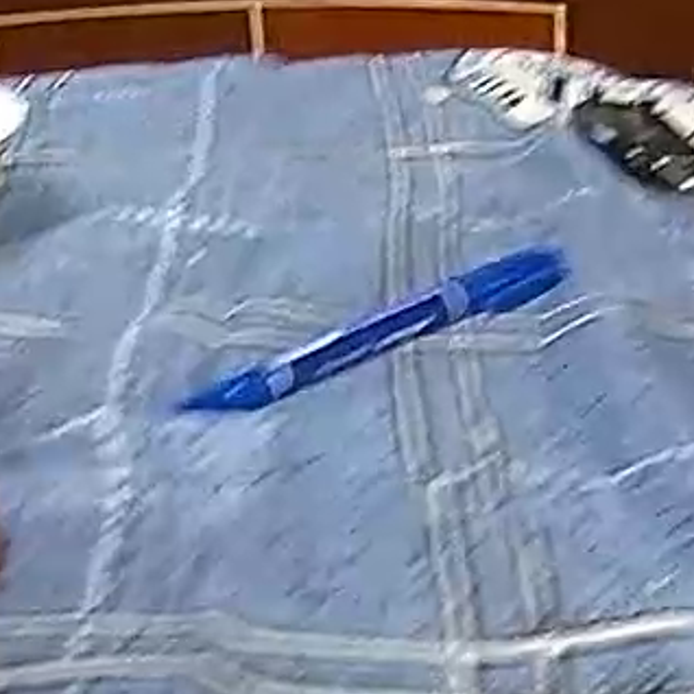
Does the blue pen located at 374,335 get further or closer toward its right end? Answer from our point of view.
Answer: Further
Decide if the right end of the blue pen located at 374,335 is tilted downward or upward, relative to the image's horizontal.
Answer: Up
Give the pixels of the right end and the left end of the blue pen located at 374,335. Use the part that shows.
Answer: 564,257 and 185,420
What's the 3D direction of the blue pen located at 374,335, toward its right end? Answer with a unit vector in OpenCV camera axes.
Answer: (0.71, -0.33, 0.63)
